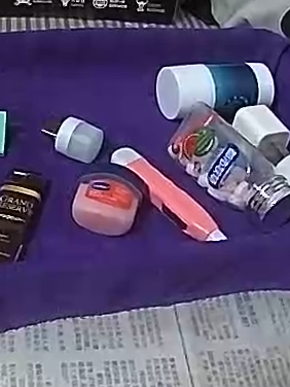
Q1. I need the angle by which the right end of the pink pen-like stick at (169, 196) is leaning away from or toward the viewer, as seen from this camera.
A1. 25° toward the viewer

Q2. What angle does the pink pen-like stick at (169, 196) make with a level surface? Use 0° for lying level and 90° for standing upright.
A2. 4°

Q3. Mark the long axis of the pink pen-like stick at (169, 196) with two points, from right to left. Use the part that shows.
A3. (220, 245) and (117, 147)

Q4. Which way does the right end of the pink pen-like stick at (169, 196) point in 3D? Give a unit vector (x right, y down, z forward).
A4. [0.65, 0.62, -0.44]

